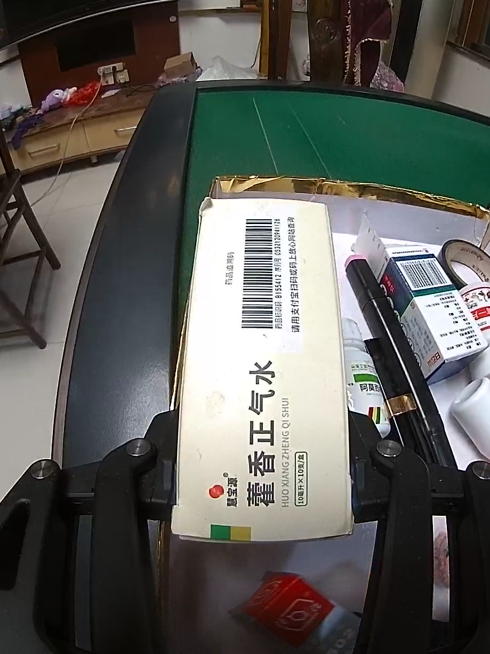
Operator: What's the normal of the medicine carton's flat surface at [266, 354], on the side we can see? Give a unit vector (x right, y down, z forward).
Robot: x=-0.05, y=-0.41, z=-0.91
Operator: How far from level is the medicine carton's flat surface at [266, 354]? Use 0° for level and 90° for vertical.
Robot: 10°
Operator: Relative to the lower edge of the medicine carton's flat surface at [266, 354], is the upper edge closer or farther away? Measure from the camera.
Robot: Farther away
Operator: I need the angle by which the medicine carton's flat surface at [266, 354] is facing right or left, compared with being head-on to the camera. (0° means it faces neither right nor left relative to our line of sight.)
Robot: 0°
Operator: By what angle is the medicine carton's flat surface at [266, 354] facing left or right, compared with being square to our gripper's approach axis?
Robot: Left by 2°
